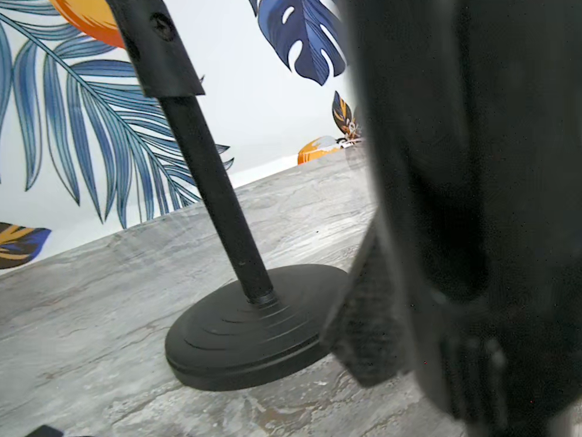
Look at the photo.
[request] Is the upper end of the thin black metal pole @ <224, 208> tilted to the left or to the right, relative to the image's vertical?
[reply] left
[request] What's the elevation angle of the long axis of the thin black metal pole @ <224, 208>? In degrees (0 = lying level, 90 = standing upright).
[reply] 84 deg
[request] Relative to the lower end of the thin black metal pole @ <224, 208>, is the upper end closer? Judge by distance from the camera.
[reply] yes
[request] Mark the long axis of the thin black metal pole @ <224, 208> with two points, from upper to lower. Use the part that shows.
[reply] <176, 96> and <265, 301>
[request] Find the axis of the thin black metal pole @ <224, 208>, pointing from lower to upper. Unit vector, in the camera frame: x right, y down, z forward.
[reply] (-0.26, -0.94, -0.23)
